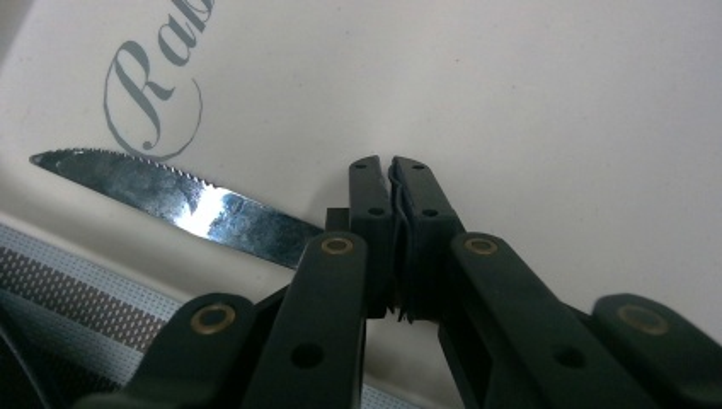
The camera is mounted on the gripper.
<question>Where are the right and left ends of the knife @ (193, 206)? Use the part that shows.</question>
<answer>(313, 253) and (38, 145)</answer>
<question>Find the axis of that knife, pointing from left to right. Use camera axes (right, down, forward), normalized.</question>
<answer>x=0.93, y=0.37, z=0.01</answer>
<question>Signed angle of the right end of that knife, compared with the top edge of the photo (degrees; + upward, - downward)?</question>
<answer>-21</answer>
